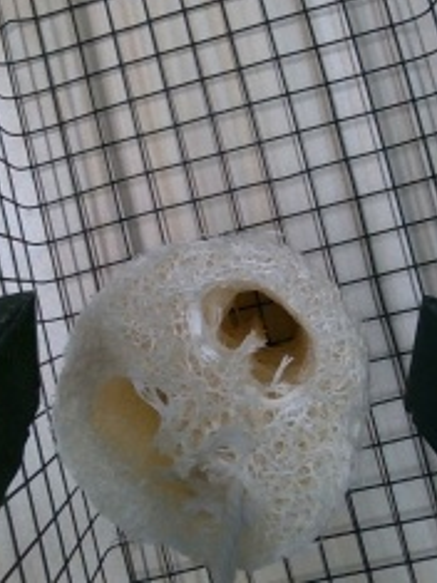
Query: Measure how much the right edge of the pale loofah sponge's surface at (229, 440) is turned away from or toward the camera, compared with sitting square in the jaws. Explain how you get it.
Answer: Normal (right, down, forward): (-0.13, -0.18, -0.98)
Line between the fingertips: (1.00, 0.00, 0.09)
Result: 13 degrees toward.
